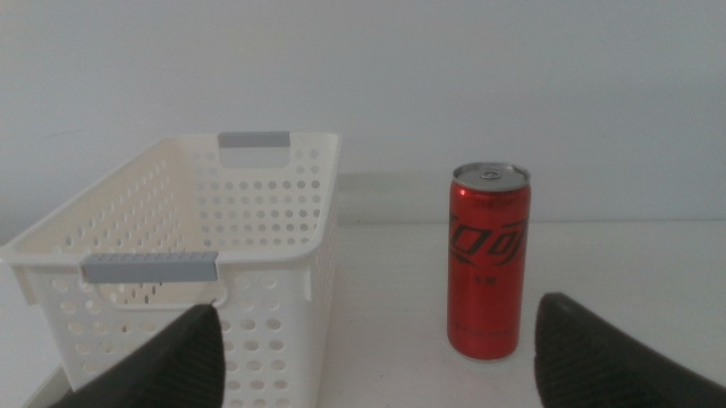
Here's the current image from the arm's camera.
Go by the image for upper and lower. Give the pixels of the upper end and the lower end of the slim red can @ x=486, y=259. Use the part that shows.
x=494, y=163 and x=479, y=359
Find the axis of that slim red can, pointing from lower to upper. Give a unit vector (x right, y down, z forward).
x=-0.05, y=-0.87, z=-0.48
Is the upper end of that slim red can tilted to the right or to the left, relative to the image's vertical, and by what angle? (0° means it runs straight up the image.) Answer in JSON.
{"direction": "right", "degrees": 4}
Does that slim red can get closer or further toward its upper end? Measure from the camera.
Closer
